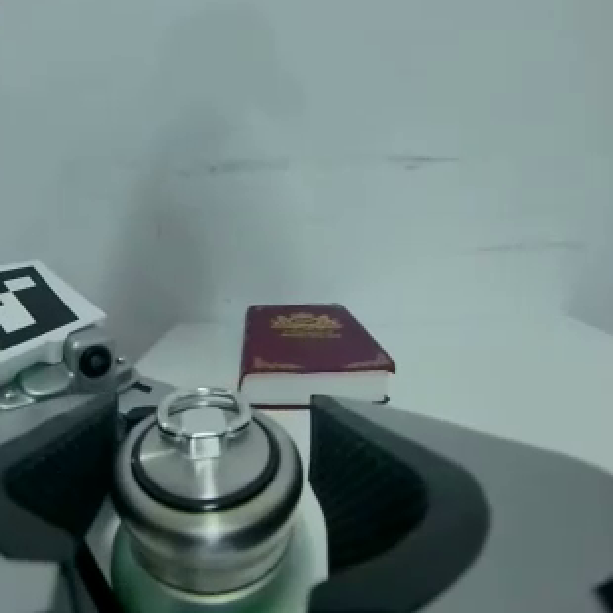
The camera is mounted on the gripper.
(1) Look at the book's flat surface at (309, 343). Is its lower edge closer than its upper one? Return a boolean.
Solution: True
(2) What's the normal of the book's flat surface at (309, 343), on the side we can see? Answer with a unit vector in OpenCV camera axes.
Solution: x=0.02, y=-0.96, z=-0.29
